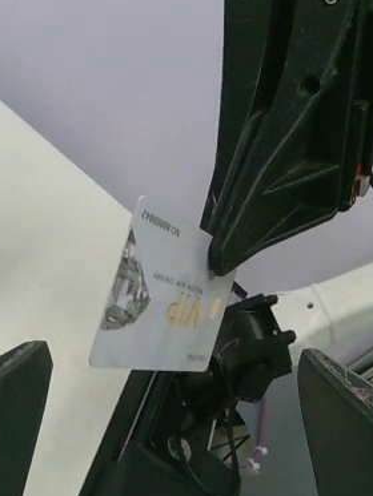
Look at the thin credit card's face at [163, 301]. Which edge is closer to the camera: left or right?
left
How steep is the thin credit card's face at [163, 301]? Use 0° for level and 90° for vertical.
51 deg
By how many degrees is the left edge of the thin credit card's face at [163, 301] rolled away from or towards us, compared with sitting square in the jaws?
towards by 59 deg
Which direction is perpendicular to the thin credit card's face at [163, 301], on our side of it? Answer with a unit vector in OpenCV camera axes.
[0.85, 0.20, -0.49]
